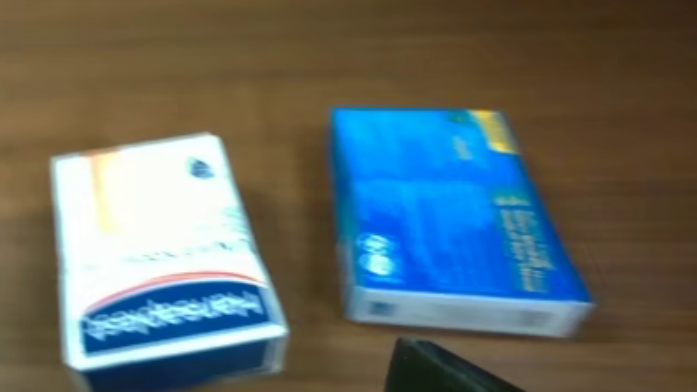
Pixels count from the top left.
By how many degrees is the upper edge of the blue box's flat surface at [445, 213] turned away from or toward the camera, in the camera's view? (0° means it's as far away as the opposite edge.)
Away by 40 degrees.
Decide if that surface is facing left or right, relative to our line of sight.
Right.
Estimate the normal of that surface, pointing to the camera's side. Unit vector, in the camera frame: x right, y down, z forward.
x=0.17, y=-0.64, z=-0.75
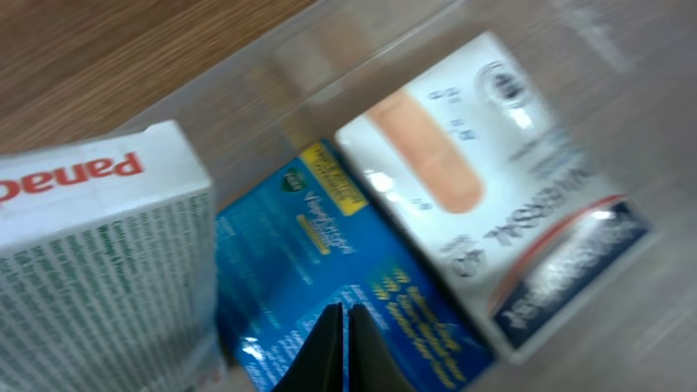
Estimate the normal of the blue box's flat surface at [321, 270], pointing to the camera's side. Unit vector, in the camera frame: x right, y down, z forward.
x=-0.06, y=-0.20, z=-0.98
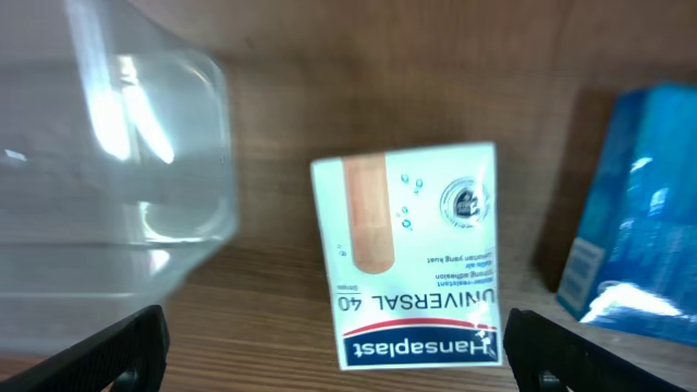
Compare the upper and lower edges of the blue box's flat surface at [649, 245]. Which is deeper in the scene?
Lower.
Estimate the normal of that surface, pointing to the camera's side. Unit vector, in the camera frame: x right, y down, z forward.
x=-0.16, y=0.17, z=-0.97
